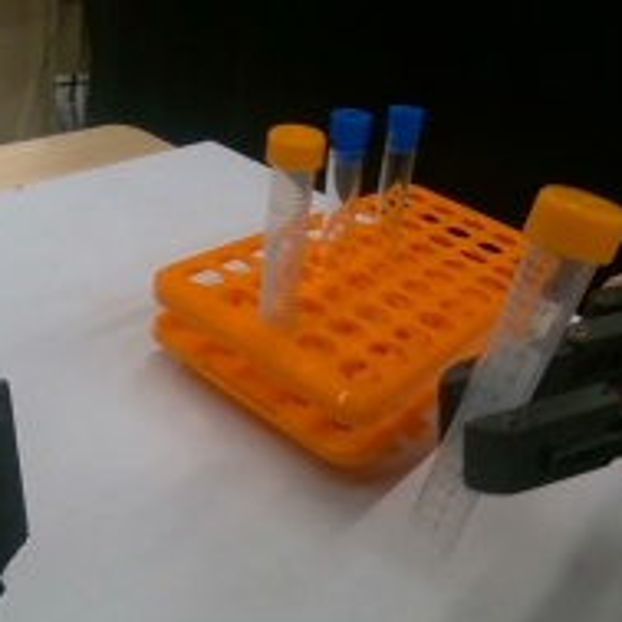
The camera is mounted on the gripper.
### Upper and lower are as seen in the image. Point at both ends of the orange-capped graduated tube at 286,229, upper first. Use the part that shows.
298,125 and 276,327

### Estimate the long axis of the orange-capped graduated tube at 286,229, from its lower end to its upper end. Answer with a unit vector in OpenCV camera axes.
[0.12, -0.84, -0.54]

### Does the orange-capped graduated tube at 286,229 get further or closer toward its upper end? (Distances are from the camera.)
Closer

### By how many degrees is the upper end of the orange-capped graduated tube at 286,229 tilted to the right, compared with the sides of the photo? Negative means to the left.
6

